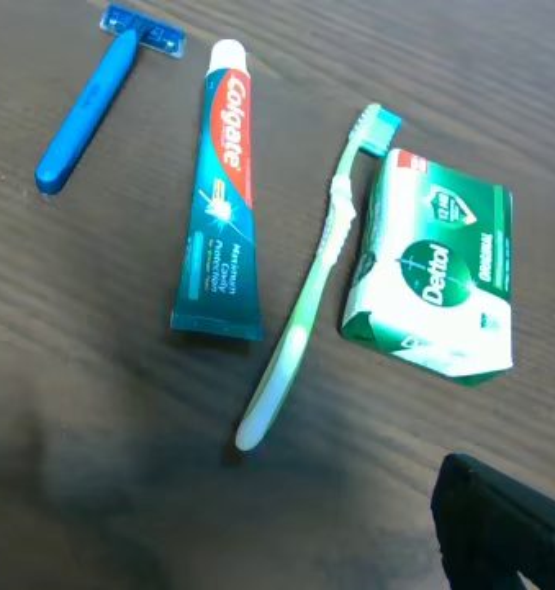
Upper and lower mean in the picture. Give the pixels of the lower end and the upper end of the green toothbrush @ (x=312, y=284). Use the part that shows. (x=254, y=455) and (x=372, y=102)
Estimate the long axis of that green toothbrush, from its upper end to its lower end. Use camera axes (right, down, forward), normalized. x=-0.28, y=0.78, z=-0.56
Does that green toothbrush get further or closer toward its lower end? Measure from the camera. closer
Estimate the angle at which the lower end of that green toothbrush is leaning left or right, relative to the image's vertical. left by 18 degrees
